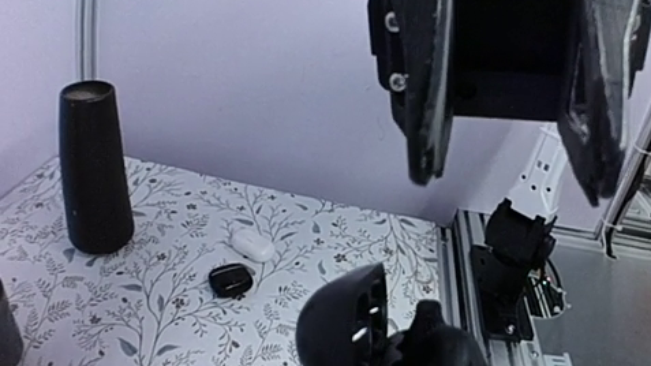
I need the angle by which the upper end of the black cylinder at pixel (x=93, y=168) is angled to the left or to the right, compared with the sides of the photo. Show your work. Ends: upper (x=86, y=81); lower (x=106, y=254)
Result: 6° left
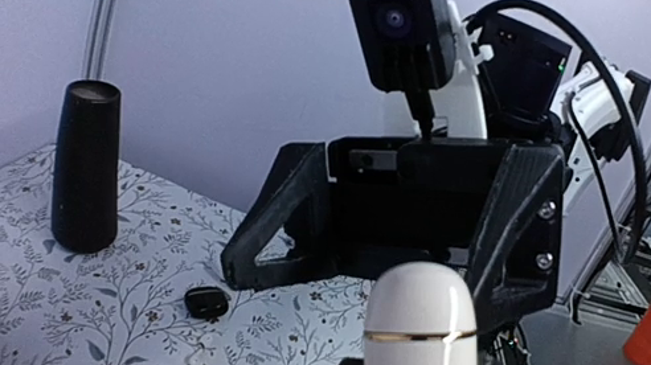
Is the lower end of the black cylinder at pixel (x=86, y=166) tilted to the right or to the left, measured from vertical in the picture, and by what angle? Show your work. Ends: lower (x=84, y=252); upper (x=96, y=81)
Result: 4° left
